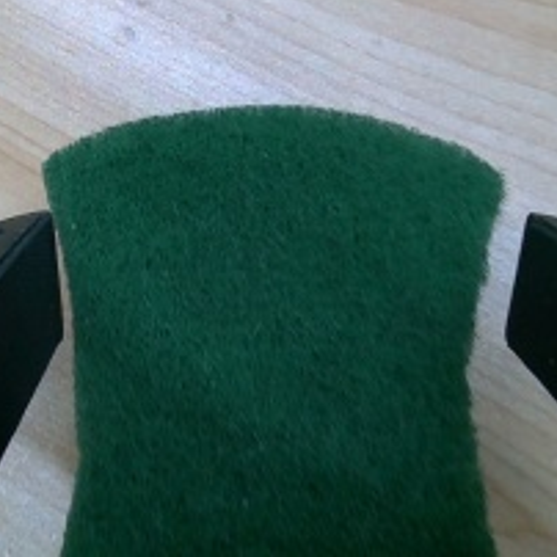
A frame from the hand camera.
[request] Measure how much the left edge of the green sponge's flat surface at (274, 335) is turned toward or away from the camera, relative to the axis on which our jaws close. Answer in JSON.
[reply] {"direction": "toward", "degrees": 1}
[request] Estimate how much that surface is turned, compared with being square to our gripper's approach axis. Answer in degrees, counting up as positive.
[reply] 33
